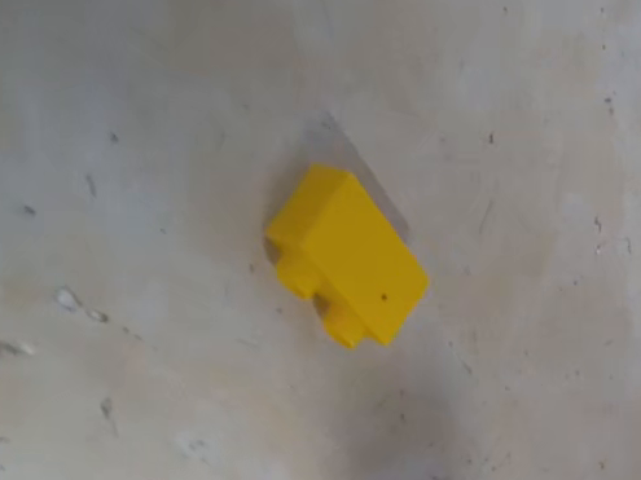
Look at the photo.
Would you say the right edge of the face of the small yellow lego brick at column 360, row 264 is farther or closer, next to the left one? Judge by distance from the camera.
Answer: farther
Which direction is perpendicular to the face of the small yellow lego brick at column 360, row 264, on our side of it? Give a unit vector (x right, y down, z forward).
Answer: (0.50, 0.10, -0.86)
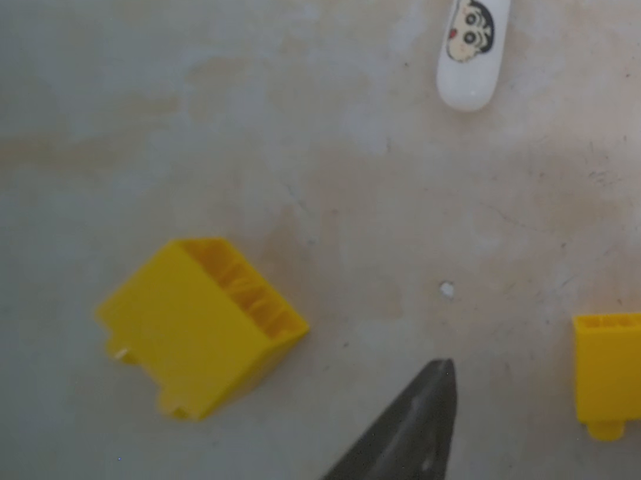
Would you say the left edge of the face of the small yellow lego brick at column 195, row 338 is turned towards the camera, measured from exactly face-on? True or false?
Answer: false
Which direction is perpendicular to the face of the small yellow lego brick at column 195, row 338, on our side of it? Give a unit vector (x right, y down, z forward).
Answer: (-0.39, -0.01, -0.92)
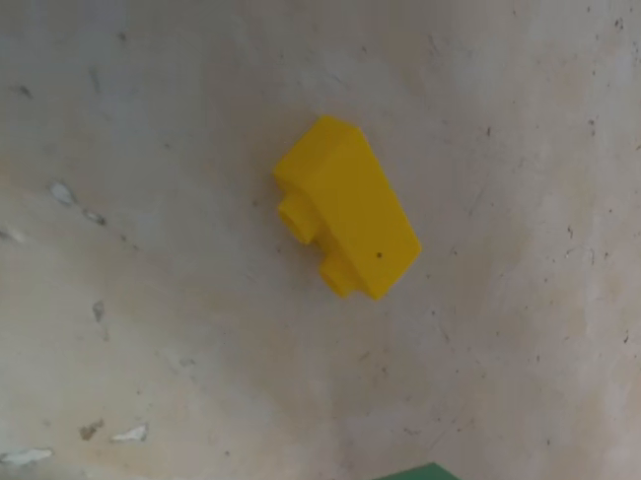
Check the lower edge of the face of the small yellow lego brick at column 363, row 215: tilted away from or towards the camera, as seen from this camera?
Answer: away from the camera
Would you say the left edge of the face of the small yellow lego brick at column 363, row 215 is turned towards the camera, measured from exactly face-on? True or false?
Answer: true
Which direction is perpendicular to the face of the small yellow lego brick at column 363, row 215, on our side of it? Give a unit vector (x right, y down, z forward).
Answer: (0.47, 0.18, -0.86)
